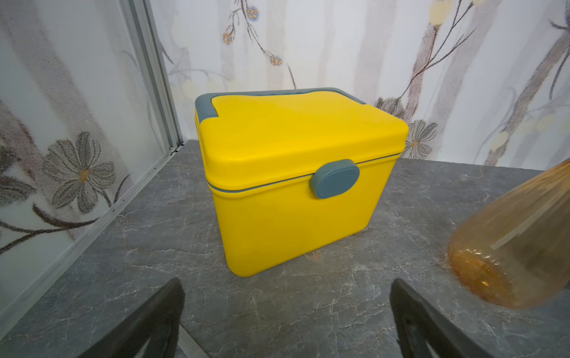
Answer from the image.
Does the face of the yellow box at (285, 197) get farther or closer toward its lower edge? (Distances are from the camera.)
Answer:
farther
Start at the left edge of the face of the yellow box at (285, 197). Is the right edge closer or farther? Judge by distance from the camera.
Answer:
farther
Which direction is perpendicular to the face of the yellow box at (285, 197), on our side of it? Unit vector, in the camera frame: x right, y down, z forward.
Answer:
x=0.41, y=0.60, z=-0.69
